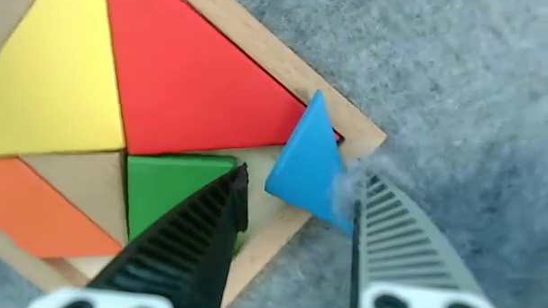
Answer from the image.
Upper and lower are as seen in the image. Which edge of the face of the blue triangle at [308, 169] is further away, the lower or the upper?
Lower
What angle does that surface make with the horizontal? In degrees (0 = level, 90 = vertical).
19 deg
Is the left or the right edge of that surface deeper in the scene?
Right
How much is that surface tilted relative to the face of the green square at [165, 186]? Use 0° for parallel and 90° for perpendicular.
20 deg
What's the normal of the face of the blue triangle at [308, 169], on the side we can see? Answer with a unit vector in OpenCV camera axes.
[0.31, 0.22, -0.93]
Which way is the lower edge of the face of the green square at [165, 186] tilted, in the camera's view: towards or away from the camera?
Away
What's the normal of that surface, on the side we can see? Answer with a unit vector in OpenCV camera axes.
[-0.04, 0.26, -0.97]
